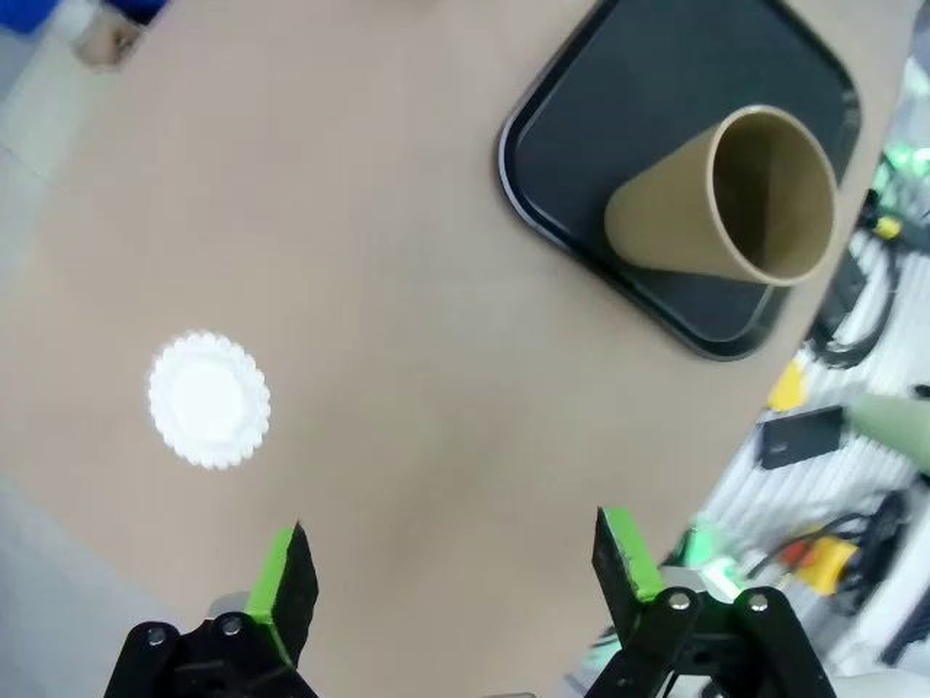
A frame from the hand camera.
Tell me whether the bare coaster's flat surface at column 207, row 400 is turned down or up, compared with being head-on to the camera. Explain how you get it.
Normal (right, down, forward): [0.15, 0.10, -0.98]
Result: Down.
